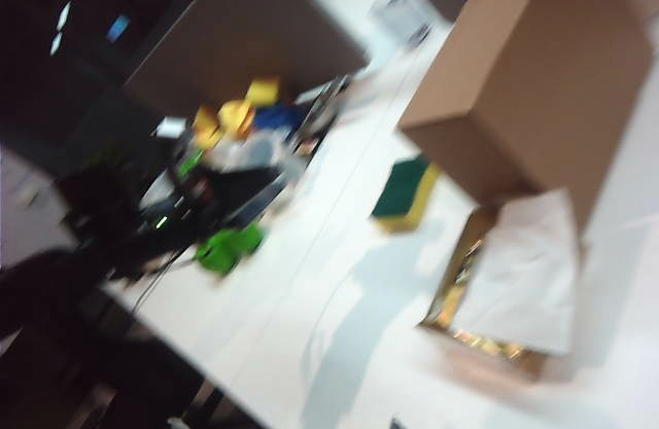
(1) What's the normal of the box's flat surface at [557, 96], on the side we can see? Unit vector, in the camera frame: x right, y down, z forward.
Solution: [0.50, 0.00, -0.87]
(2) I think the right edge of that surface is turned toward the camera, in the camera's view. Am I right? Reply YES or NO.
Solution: NO
